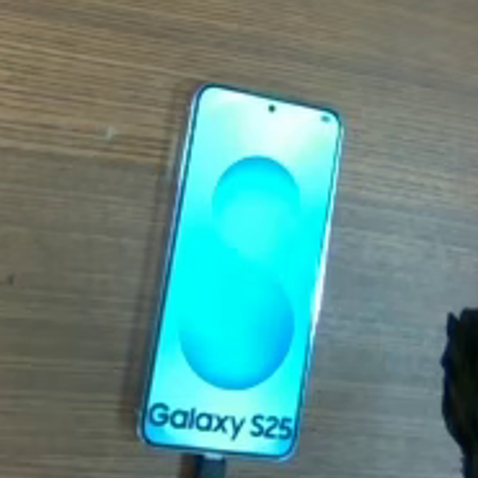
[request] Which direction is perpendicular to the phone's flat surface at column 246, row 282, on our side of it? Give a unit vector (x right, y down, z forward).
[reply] x=0.42, y=0.10, z=-0.90
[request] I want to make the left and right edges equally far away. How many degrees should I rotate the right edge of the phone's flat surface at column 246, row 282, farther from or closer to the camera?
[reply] Turn it 26° closer to the camera.
